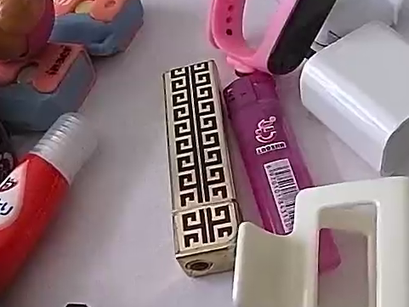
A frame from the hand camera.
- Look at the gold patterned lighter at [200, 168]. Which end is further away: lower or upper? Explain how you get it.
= Ends: upper [190, 61]; lower [211, 274]
Axis, lower to upper (right, down, forward): [-0.08, -0.79, 0.61]
Result: upper
